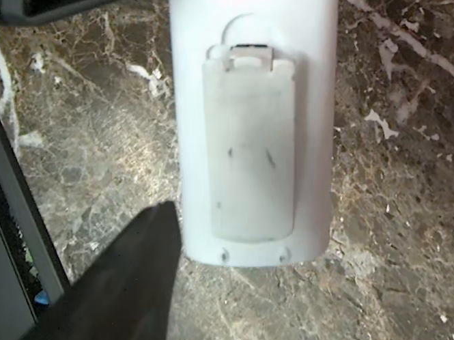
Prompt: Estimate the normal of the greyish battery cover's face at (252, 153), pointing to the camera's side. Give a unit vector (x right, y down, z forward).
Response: [-0.17, 0.61, -0.77]

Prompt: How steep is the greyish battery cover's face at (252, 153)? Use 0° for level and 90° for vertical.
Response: 35°

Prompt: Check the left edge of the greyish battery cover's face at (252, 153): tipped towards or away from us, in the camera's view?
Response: away

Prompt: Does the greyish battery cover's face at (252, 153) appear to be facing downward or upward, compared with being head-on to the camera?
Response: down

